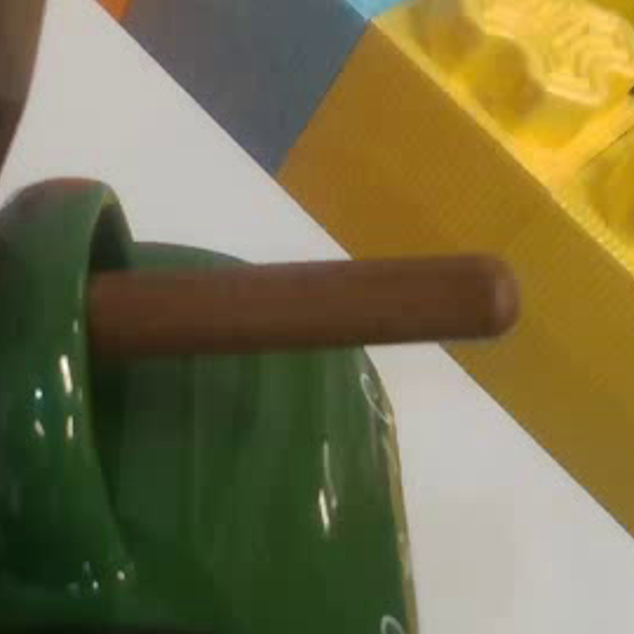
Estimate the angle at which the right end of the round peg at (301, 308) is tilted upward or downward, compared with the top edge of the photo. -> Upward by 4 degrees.
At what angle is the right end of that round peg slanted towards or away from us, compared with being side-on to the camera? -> Towards us by 3 degrees.
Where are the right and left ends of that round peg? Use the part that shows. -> (517, 294) and (91, 321)
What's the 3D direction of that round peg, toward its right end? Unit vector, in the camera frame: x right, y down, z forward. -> (1.00, -0.06, -0.05)
